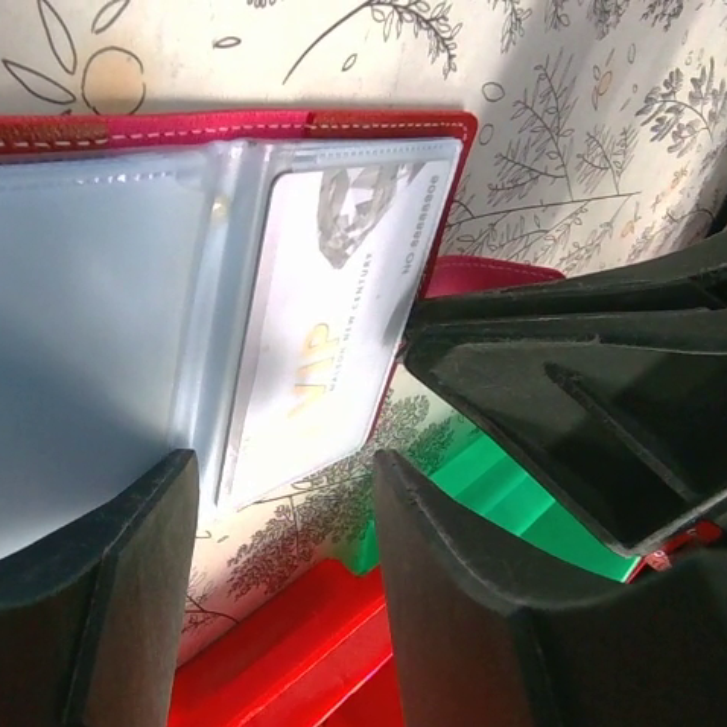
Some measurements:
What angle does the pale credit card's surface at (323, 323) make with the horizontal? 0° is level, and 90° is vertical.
0 deg.
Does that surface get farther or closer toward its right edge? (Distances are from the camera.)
Farther.
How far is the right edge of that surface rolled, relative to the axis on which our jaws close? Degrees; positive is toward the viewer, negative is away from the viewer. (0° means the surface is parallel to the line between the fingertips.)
-42
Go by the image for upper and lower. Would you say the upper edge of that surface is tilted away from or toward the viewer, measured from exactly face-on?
Toward.
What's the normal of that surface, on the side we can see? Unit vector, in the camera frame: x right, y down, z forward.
(0.72, 0.51, -0.48)
